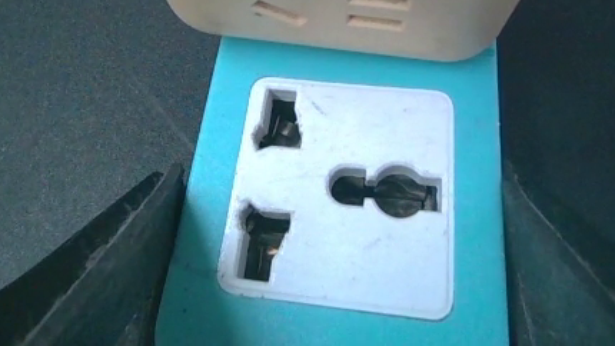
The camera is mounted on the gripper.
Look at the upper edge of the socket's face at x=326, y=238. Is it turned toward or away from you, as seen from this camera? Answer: away from me
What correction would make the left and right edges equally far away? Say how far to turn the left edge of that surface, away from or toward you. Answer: turn it toward me by 3 deg
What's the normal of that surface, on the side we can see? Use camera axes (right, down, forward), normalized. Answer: (-0.08, -0.26, -0.96)
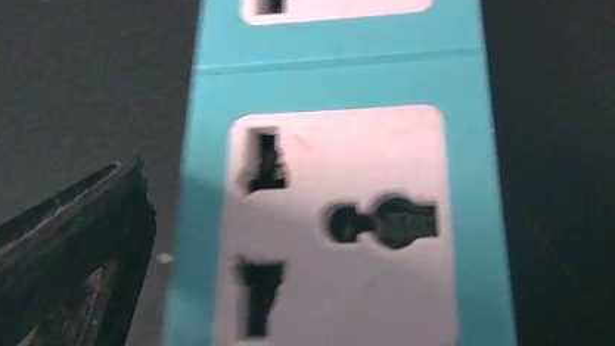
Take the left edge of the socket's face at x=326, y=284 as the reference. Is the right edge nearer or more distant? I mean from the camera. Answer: nearer
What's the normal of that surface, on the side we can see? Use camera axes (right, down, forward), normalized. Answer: (-0.27, -0.17, -0.95)
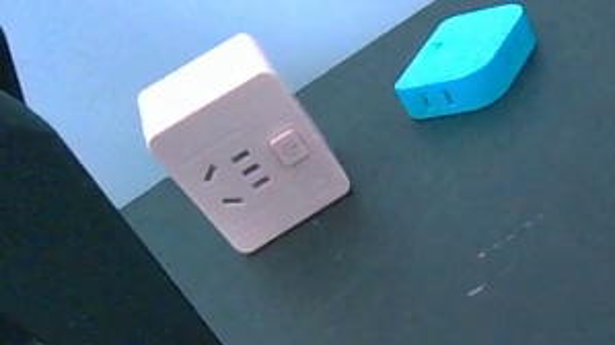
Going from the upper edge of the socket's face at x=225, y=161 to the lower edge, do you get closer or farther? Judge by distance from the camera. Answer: farther
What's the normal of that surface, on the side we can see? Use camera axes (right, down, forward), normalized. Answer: (0.17, 0.33, -0.93)
